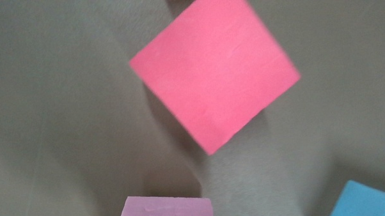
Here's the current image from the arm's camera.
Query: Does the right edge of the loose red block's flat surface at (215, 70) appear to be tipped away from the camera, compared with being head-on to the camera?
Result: yes
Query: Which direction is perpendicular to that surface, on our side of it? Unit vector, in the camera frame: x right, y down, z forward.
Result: [0.11, 0.02, -0.99]
